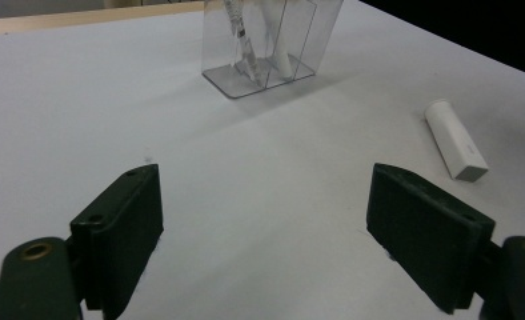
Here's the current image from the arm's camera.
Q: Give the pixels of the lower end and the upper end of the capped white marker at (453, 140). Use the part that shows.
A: (475, 181) and (433, 102)
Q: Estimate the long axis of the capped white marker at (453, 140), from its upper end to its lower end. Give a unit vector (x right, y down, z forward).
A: x=-0.08, y=0.74, z=-0.67
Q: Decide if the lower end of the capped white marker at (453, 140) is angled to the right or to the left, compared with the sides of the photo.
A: To the right
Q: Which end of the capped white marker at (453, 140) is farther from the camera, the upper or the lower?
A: The upper end
